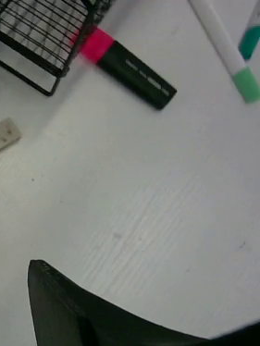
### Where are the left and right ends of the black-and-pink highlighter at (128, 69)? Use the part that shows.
(87, 39) and (169, 101)

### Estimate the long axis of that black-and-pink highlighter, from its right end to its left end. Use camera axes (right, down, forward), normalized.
[-0.75, -0.63, -0.19]

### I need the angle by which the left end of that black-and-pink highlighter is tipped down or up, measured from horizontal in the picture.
Up by 37°.

